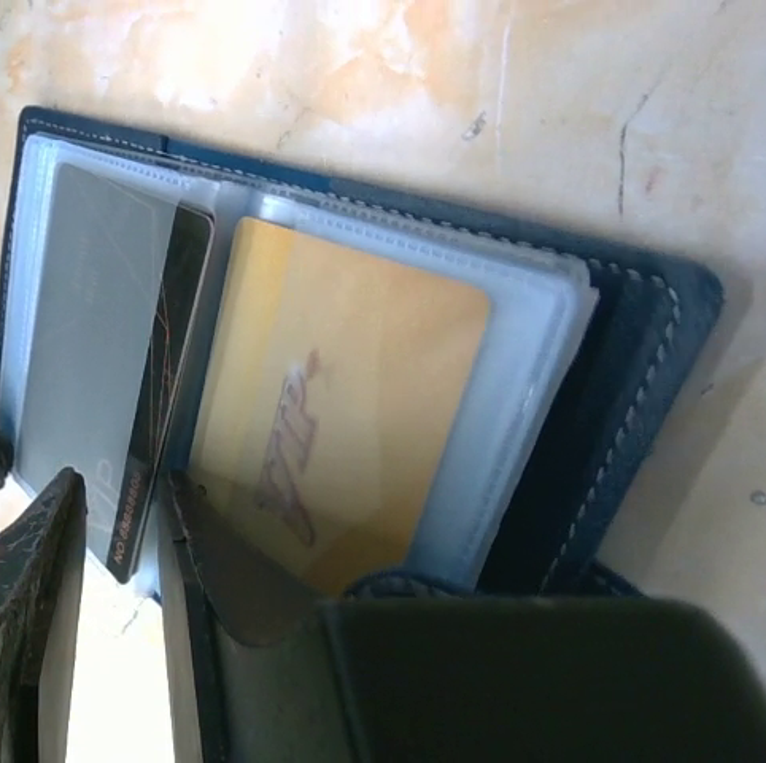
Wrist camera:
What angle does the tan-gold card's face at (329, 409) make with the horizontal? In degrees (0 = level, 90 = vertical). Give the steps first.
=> Normal (right, down, forward): [-0.52, 0.07, -0.85]
Up: [-0.46, 0.09, -0.88]
Result: 4°
